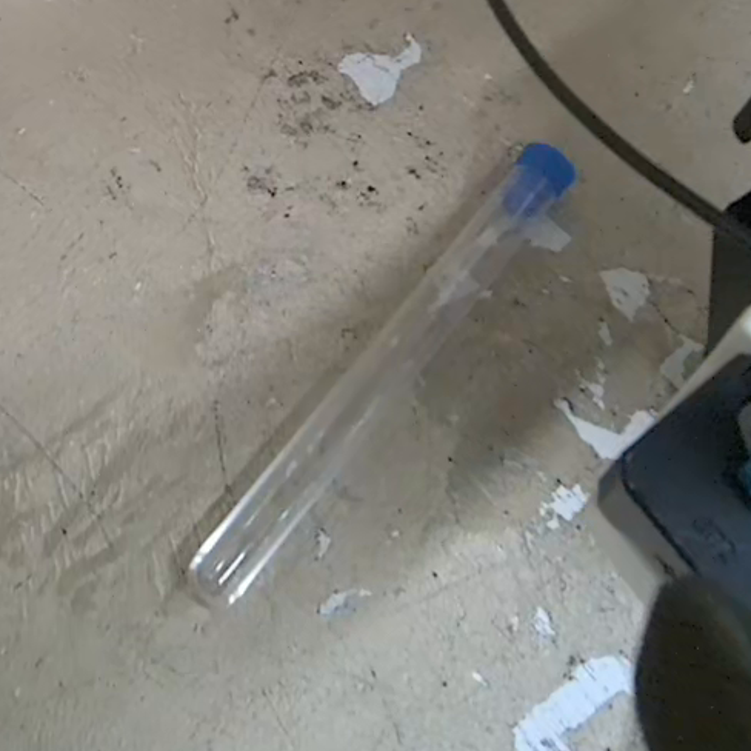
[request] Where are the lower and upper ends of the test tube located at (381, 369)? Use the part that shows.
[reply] (198, 595) and (558, 150)
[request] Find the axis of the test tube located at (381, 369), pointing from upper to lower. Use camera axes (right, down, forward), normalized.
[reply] x=-0.62, y=0.69, z=-0.37
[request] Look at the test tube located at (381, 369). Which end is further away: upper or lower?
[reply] upper
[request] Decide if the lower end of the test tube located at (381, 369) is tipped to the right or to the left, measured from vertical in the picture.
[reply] left
